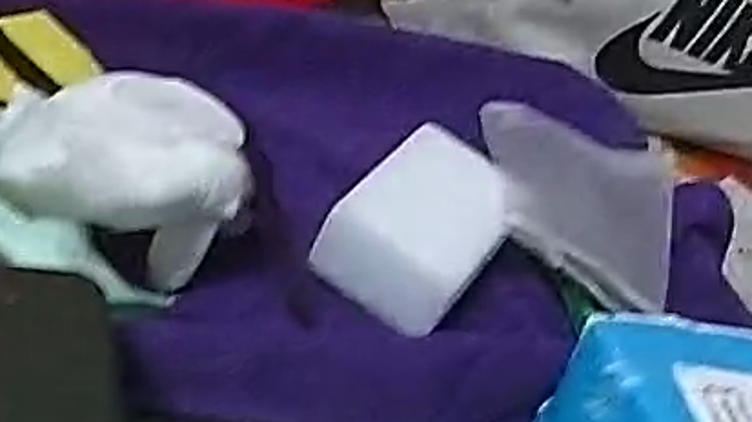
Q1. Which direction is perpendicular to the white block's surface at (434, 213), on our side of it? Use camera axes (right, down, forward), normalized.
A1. x=0.36, y=-0.68, z=-0.63

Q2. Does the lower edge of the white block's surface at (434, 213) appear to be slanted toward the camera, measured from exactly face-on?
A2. yes

